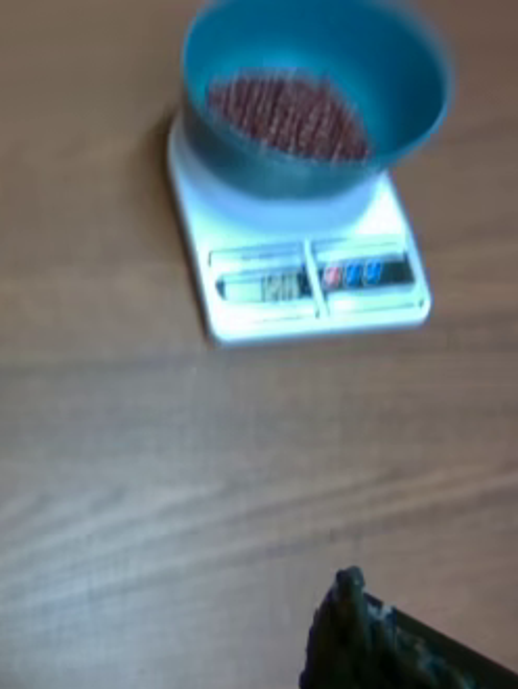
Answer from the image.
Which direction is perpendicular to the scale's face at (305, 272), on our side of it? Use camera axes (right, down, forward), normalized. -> [0.34, -0.34, -0.88]
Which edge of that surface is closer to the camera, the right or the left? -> left
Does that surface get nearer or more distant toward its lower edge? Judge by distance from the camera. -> nearer
